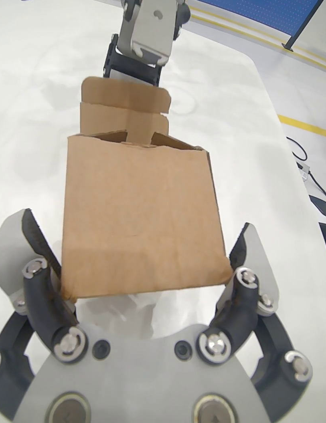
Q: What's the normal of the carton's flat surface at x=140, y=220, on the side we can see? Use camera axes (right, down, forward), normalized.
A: (0.32, -0.45, -0.83)
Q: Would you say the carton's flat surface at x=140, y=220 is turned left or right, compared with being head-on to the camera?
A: Right.
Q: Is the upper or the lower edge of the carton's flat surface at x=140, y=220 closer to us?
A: Lower.
